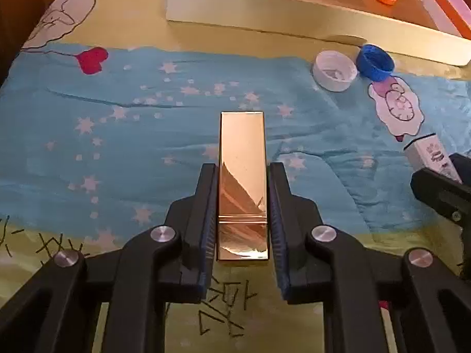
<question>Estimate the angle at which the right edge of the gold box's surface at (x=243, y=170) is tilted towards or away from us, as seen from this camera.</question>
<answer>2 degrees away.</answer>
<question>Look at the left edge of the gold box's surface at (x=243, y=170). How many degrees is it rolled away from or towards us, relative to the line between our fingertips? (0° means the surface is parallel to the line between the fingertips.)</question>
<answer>2 degrees towards.</answer>
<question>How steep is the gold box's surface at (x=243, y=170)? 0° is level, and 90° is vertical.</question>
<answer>11 degrees.</answer>
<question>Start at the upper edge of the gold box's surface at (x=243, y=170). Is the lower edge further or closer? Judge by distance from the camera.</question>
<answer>Closer.</answer>
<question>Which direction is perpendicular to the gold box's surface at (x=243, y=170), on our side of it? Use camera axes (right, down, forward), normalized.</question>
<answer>x=0.02, y=-0.31, z=-0.95</answer>
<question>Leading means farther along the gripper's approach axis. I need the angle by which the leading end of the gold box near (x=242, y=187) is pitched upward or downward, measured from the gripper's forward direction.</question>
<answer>42 degrees up.</answer>
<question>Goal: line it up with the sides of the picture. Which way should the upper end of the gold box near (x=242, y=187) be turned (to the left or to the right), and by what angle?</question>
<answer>0 degrees.</answer>
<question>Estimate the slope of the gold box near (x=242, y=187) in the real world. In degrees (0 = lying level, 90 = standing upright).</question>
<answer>8 degrees.</answer>
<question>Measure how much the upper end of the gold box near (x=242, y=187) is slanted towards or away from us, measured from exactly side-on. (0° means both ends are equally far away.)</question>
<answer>16 degrees away.</answer>
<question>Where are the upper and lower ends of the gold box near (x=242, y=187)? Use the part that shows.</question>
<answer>(x=243, y=111) and (x=242, y=263)</answer>
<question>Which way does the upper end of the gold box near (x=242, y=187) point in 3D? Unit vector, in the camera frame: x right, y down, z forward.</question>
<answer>x=0.02, y=-0.95, z=0.30</answer>
